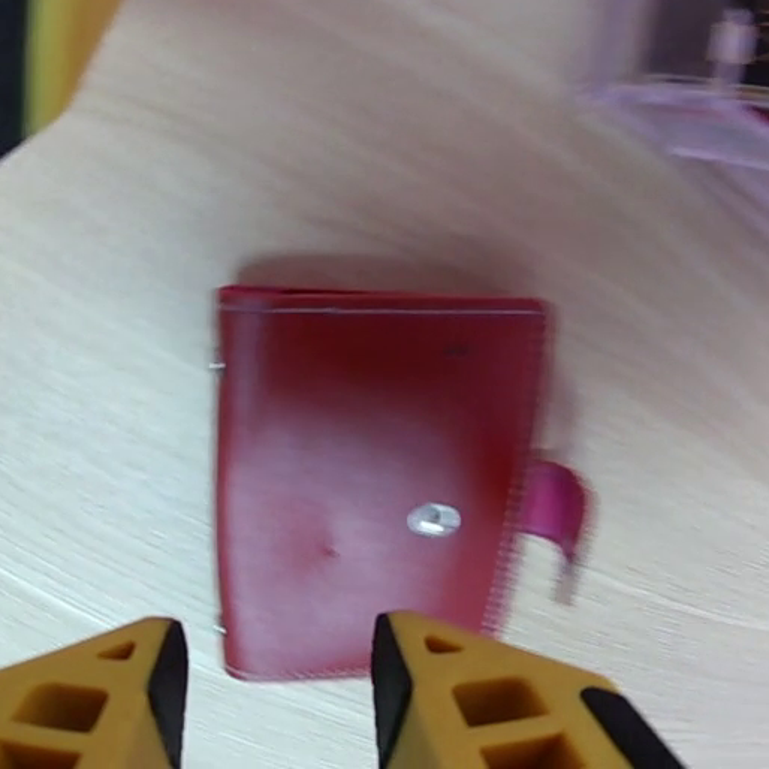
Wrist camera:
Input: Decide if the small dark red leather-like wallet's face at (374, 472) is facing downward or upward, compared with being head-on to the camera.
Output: down
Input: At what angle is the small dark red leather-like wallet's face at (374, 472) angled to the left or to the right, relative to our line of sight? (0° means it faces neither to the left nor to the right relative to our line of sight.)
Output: right by 8°
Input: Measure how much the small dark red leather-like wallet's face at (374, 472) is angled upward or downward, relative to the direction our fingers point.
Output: up by 16°
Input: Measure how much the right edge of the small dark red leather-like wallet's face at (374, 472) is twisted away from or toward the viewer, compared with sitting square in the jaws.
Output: toward by 2°
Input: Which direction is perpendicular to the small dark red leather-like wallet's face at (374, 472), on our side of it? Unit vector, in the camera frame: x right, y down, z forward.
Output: x=0.14, y=0.29, z=-0.95
